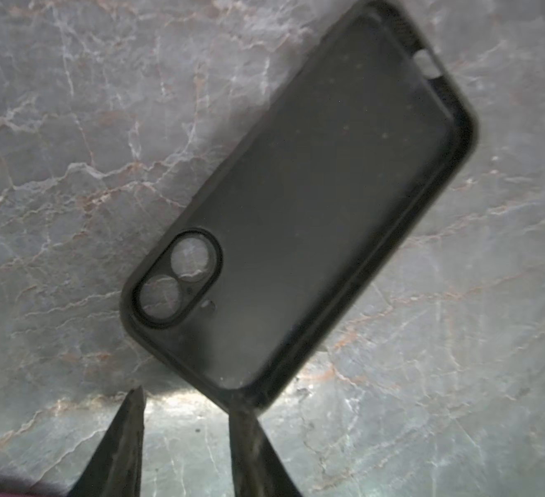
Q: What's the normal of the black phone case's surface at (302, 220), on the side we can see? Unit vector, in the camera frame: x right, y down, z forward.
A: [0.43, 0.11, -0.90]
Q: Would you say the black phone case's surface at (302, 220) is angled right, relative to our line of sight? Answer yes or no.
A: yes
